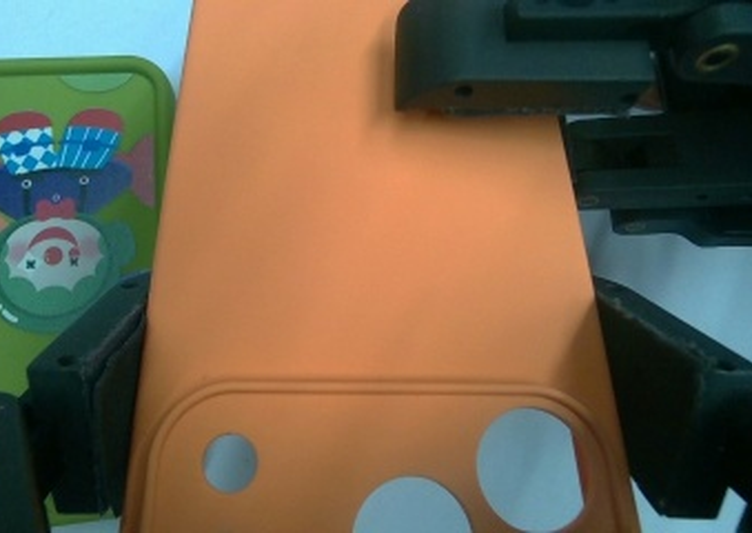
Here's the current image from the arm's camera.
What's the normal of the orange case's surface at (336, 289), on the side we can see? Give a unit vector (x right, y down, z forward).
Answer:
x=0.13, y=-0.32, z=-0.94
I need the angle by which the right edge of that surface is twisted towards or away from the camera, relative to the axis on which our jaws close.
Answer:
2° away.
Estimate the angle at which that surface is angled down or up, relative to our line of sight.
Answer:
16° up.
